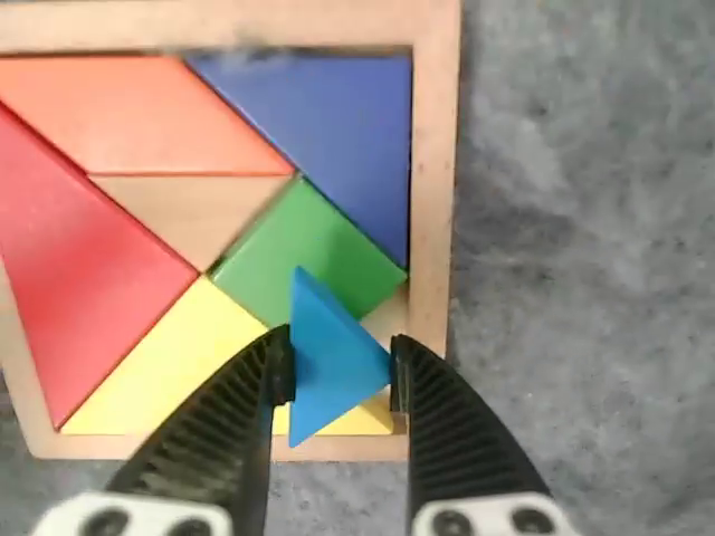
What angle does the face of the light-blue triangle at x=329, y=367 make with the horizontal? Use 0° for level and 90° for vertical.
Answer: 8°
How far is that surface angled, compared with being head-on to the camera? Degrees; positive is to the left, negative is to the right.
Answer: 8
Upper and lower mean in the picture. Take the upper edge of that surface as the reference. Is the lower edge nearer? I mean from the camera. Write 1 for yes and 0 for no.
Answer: 0
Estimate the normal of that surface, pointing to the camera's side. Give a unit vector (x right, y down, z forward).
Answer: x=-0.07, y=0.24, z=-0.97
